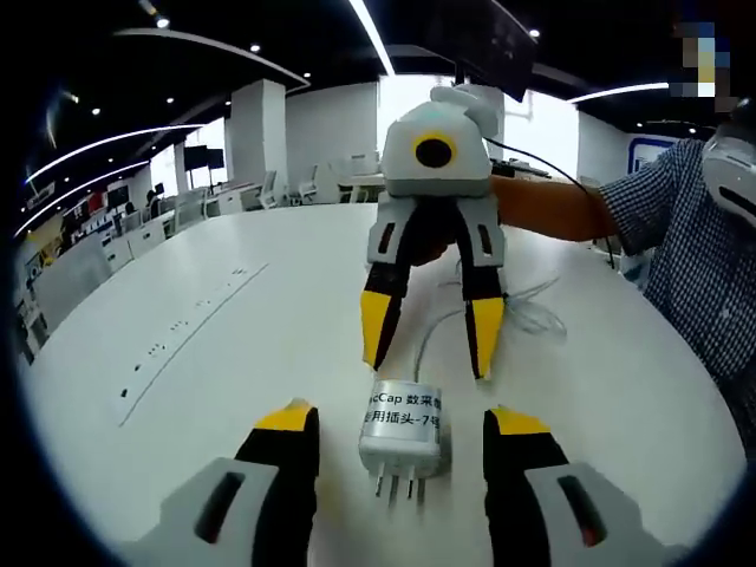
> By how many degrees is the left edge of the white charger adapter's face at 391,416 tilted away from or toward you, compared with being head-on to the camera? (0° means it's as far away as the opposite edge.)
away from me by 5 degrees
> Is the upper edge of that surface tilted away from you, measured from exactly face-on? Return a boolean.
true
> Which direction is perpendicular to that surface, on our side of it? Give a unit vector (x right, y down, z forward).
x=-0.11, y=-0.84, z=-0.53
